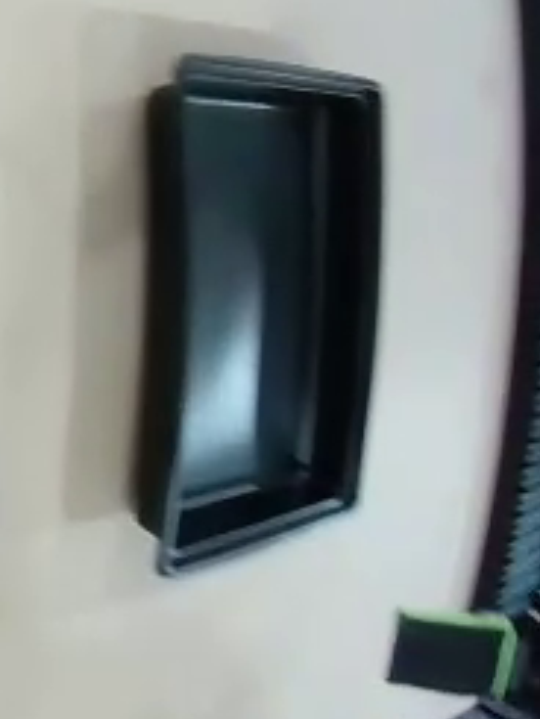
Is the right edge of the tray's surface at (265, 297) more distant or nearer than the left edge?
More distant
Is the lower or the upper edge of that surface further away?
Lower
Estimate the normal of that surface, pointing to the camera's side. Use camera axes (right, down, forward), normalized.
x=0.77, y=0.20, z=-0.61
